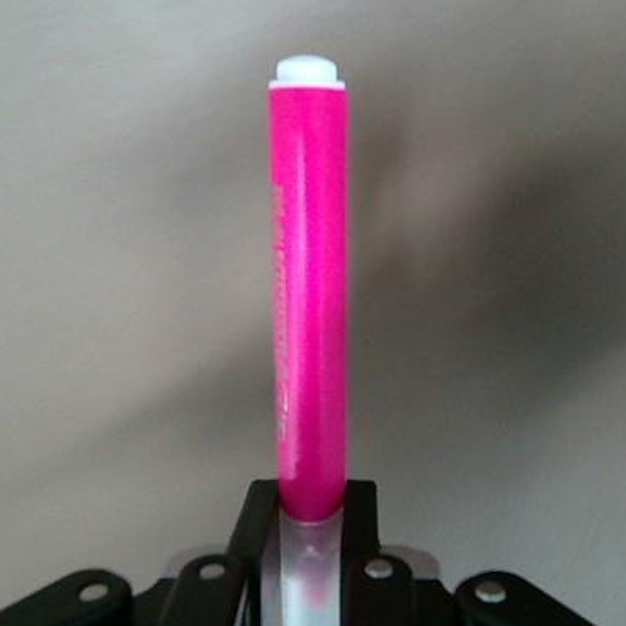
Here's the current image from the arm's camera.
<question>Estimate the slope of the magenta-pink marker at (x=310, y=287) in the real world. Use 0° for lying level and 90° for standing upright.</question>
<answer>6 degrees</answer>
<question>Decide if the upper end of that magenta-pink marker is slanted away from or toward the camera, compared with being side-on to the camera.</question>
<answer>Toward</answer>
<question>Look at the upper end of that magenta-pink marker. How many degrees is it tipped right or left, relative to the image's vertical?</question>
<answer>0 degrees</answer>
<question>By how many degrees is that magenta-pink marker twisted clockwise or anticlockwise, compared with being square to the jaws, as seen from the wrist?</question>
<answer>2 degrees clockwise</answer>
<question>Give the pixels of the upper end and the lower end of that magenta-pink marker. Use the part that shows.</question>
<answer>(x=309, y=56) and (x=312, y=521)</answer>
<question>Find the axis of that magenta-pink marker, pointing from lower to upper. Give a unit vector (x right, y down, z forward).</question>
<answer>(-0.01, -0.95, -0.30)</answer>
